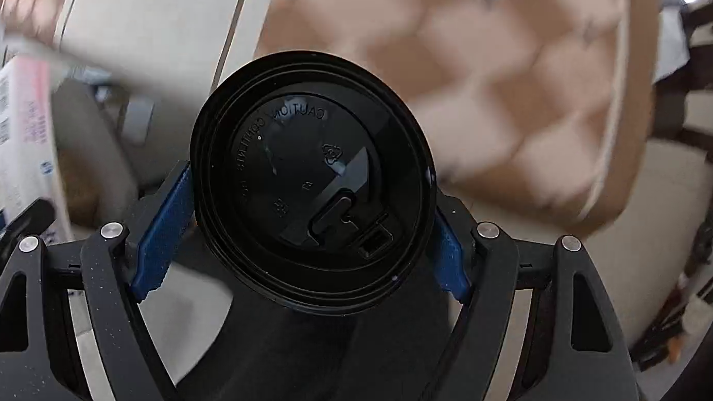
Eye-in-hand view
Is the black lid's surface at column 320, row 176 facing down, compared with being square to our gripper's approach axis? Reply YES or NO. NO
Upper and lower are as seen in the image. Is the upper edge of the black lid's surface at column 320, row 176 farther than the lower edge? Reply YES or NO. NO
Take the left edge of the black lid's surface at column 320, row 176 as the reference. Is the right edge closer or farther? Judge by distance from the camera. Closer.
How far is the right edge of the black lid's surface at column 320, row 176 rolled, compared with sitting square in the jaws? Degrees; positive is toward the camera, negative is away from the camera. 17
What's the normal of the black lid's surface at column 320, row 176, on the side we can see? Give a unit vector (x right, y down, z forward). (-0.11, 0.23, -0.97)
